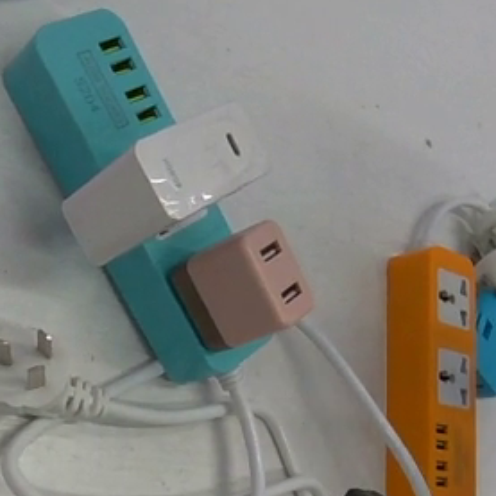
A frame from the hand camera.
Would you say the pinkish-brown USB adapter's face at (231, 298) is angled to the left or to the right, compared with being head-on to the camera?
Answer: to the left
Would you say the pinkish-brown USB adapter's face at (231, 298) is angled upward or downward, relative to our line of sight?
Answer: downward
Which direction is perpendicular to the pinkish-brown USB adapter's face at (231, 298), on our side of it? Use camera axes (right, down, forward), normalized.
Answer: (-0.57, 0.31, -0.77)
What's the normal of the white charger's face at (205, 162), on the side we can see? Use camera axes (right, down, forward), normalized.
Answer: (0.64, -0.29, -0.71)
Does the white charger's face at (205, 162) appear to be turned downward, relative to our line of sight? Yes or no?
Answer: no
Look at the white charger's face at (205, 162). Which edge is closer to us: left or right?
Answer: the left edge
